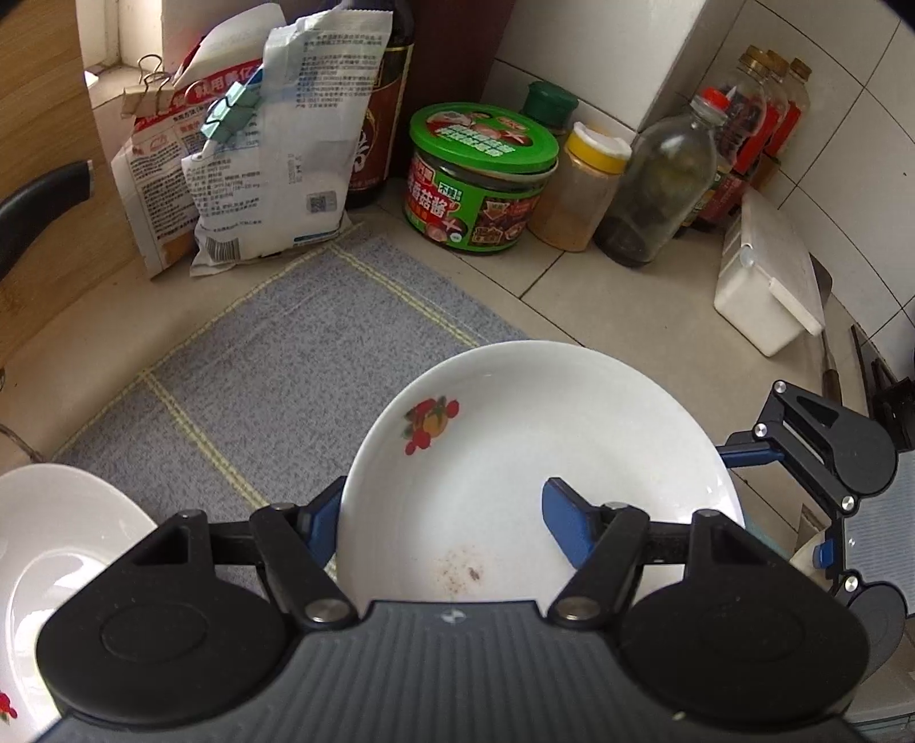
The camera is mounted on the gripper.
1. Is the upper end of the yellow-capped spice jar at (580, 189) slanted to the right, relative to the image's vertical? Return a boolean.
true
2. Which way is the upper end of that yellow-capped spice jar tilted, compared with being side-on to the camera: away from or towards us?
towards us
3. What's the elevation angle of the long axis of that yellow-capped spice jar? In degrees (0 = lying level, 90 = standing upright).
83°
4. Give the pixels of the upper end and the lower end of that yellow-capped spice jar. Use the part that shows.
(605, 131) and (554, 247)
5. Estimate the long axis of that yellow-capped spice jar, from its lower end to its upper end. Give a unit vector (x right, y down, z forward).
(0.23, -0.63, -0.75)
